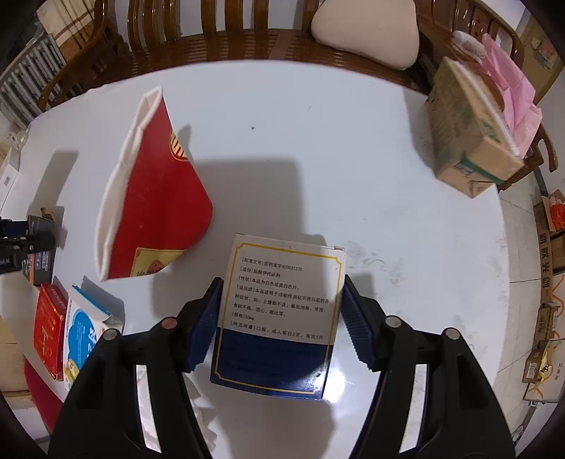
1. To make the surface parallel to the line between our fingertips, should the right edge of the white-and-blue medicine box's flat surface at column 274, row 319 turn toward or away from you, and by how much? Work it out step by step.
Normal (right, down, forward): (0.03, -0.30, -0.95)
Line between the fingertips: (1.00, 0.00, 0.00)
Result: turn it 1° toward me
